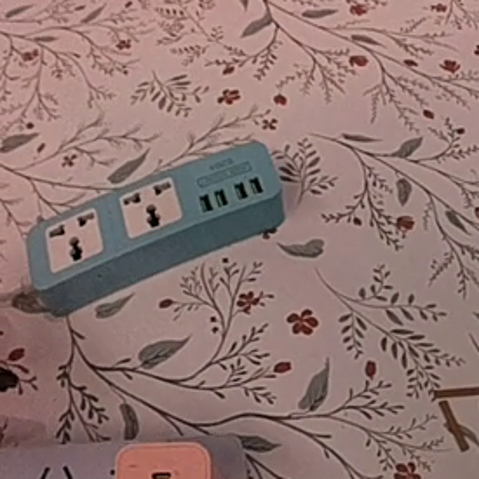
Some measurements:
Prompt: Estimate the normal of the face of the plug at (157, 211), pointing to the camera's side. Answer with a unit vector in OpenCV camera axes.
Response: [-0.12, -0.57, -0.81]

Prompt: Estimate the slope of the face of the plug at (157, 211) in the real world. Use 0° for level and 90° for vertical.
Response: 0°

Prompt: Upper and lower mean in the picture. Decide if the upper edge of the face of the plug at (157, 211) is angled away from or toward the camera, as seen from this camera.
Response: Away

